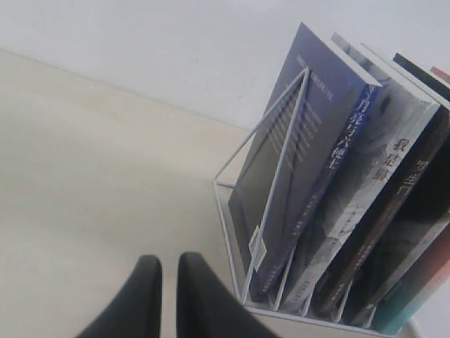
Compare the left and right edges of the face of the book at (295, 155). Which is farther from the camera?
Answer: The left edge
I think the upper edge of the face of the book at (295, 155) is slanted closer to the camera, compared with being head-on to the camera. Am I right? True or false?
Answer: False
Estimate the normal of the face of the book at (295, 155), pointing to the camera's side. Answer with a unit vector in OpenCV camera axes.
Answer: (-0.93, -0.20, -0.31)
